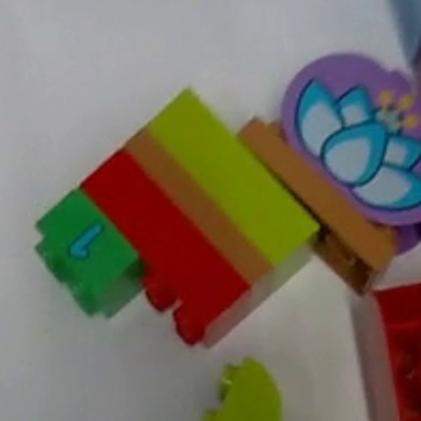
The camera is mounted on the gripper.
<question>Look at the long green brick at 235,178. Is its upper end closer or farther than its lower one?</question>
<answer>farther</answer>
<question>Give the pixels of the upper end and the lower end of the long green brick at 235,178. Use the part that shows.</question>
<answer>167,105 and 300,249</answer>
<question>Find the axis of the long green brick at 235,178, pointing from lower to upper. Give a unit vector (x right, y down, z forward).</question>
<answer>[-0.66, -0.68, 0.31]</answer>
